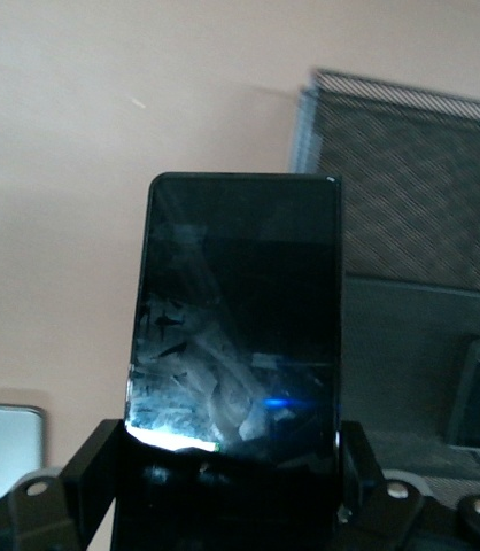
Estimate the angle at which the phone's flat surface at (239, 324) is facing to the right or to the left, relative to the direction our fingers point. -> left by 5°
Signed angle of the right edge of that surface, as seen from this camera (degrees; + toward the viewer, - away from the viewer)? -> 8
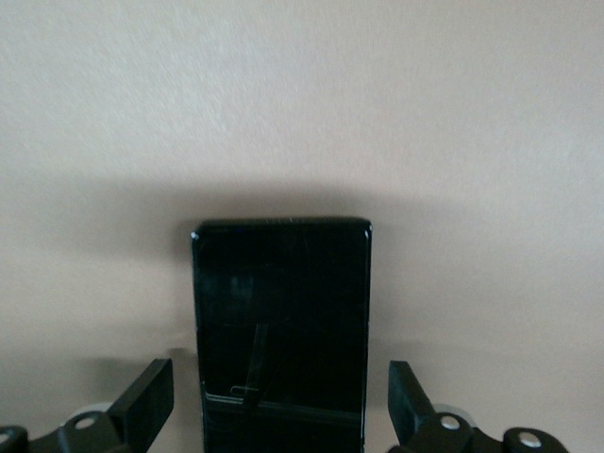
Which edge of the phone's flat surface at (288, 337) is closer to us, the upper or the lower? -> upper
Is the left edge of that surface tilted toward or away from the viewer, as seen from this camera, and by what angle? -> toward by 2°
